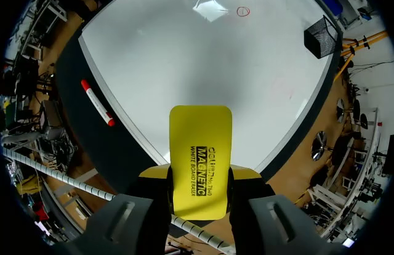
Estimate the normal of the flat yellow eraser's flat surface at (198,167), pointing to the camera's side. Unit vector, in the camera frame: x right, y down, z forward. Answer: x=0.00, y=0.01, z=-1.00
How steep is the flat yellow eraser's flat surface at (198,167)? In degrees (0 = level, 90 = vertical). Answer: 7°.
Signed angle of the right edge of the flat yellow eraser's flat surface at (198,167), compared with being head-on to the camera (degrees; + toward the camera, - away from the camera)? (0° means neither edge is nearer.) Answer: -1
